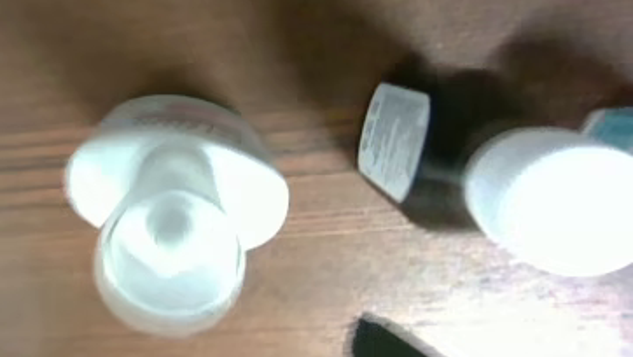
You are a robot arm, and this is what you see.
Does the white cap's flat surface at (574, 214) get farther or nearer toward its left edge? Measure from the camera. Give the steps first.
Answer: Normal (right, down, forward): x=0.17, y=0.27, z=-0.95
Result: nearer
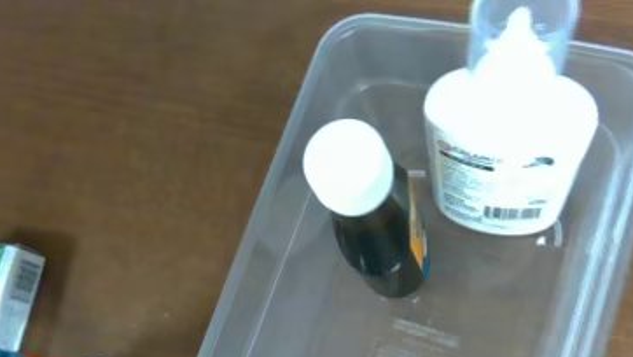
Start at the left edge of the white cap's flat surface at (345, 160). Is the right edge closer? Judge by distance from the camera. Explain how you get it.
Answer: Normal (right, down, forward): x=-0.19, y=-0.36, z=-0.91
Result: yes
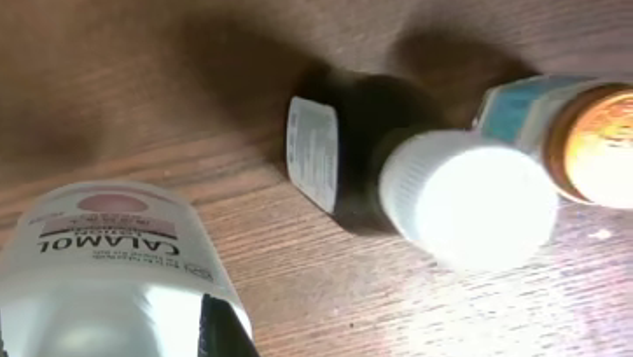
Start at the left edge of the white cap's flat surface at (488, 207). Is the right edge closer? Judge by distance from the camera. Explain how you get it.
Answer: Normal (right, down, forward): x=0.29, y=0.24, z=-0.93
Result: no
